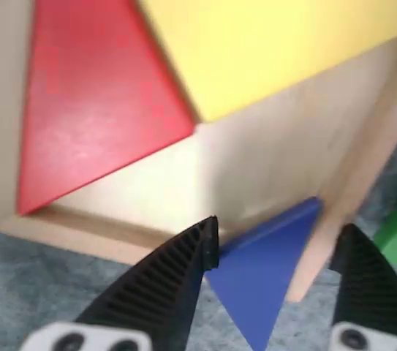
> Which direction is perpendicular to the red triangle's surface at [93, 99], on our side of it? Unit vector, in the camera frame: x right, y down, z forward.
[-0.18, 0.40, -0.90]
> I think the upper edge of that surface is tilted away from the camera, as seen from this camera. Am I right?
No
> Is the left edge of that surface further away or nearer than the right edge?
Further away
